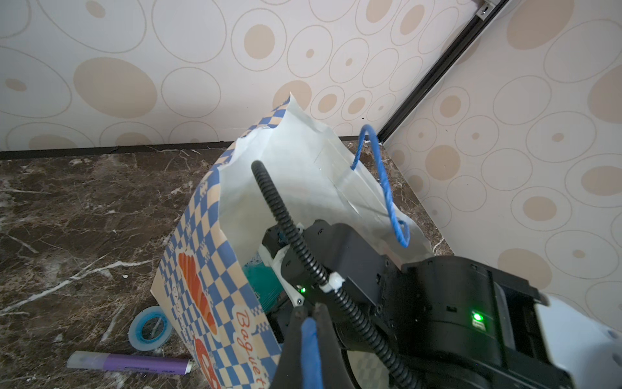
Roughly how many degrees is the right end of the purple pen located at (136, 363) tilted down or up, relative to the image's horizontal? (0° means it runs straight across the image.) down by 5°
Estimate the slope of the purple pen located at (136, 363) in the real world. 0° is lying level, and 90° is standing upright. 2°
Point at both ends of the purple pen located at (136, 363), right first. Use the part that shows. (191, 368) and (68, 358)
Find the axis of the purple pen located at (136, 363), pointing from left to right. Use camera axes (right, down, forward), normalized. [0.93, 0.26, 0.25]
